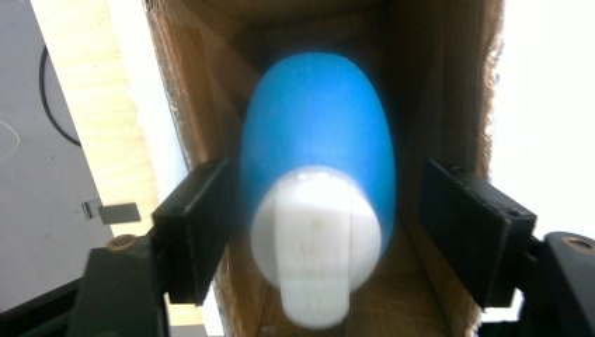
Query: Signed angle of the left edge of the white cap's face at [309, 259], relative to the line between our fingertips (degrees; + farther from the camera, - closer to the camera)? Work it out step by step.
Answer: Normal (right, down, forward): x=-0.06, y=0.12, z=-0.99
Line between the fingertips: x=1.00, y=0.01, z=0.00
Result: 4
